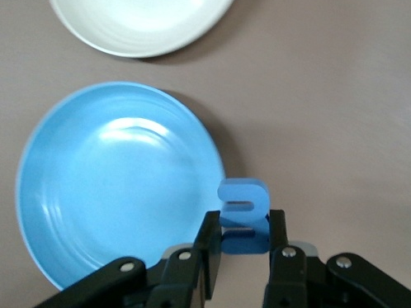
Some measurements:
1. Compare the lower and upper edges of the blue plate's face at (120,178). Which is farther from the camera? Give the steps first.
Normal (right, down, forward): (-0.34, 0.07, -0.94)
Result: lower
